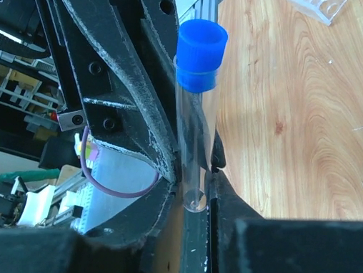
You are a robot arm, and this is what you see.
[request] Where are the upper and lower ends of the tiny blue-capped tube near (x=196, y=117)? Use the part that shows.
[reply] (x=199, y=19) and (x=193, y=211)
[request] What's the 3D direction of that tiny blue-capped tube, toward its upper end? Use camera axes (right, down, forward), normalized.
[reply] (-0.01, -0.67, -0.74)
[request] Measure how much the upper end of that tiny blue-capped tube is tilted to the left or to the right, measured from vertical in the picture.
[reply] to the right by 2 degrees
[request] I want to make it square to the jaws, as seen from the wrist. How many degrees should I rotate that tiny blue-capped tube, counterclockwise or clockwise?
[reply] turn it counterclockwise by 4 degrees
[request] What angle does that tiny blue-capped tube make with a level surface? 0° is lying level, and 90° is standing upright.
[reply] 38 degrees
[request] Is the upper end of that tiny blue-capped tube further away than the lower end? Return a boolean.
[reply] false
